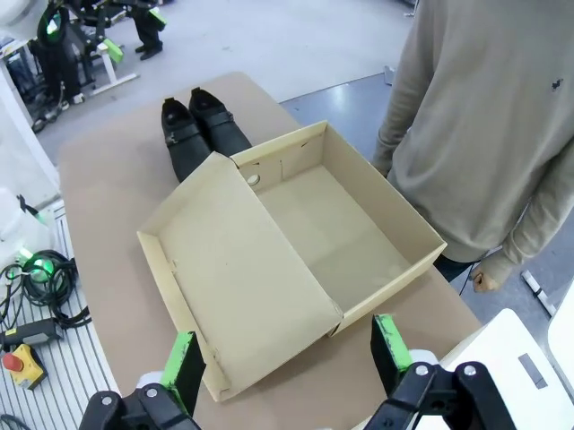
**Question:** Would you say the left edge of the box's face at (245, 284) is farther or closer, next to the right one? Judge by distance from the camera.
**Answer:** farther

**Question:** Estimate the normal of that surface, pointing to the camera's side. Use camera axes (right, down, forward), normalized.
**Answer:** x=-0.46, y=-0.22, z=-0.86

